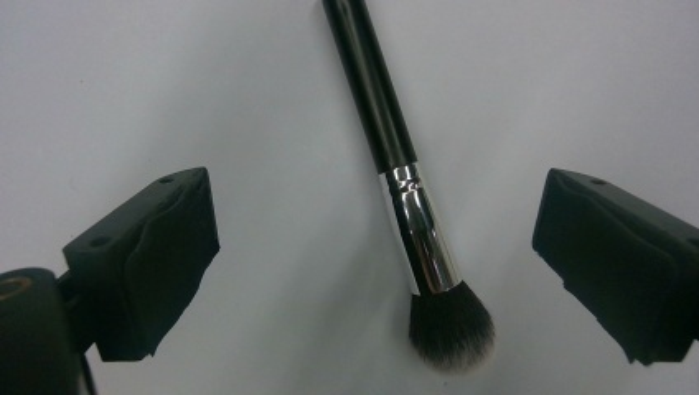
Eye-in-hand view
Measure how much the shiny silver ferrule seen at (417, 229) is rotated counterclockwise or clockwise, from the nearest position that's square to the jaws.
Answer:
CCW by 19 degrees
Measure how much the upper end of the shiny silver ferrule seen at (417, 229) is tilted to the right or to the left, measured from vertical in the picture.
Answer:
Left by 18 degrees
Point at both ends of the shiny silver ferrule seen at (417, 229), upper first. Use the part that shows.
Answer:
(397, 168) and (438, 293)
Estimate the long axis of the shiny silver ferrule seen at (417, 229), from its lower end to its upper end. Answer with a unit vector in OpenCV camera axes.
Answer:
[-0.31, -0.95, 0.02]
